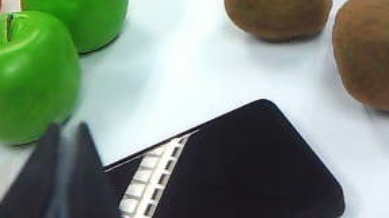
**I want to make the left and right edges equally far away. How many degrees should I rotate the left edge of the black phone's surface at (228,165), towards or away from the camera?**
turn it 14° towards the camera

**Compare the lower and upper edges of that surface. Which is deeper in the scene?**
the upper edge

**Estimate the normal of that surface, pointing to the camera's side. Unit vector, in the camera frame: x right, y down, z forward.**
[-0.21, -0.72, -0.66]

